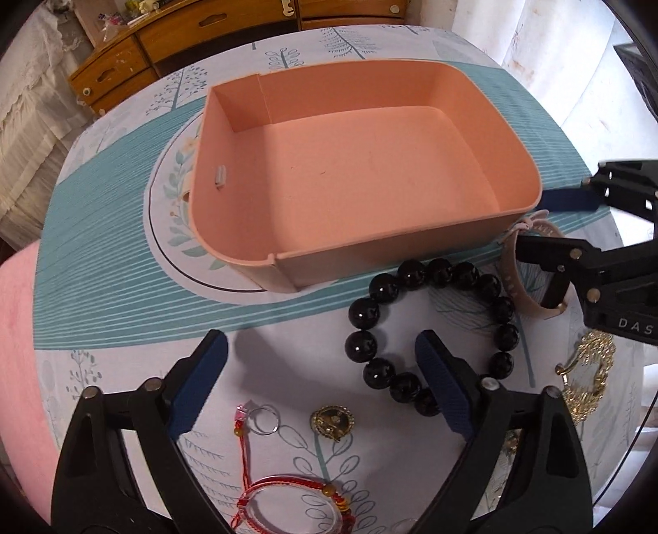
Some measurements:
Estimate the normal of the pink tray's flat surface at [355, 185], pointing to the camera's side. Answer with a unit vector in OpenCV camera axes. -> [-0.04, -0.28, -0.96]
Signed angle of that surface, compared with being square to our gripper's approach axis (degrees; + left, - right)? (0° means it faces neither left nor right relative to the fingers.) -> 5
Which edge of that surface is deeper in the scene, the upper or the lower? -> The upper edge.
